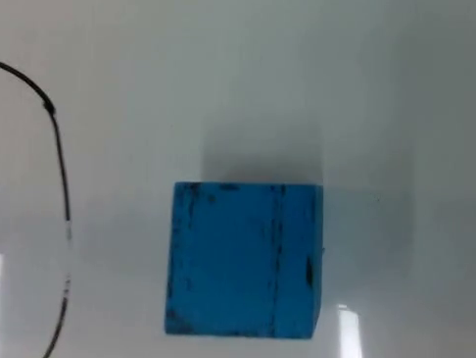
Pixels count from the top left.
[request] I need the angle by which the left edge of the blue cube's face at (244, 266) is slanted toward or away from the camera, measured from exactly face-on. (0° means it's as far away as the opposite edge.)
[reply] Away by 10 degrees
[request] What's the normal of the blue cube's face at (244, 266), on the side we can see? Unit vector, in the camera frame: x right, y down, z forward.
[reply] (-0.18, -0.06, -0.98)
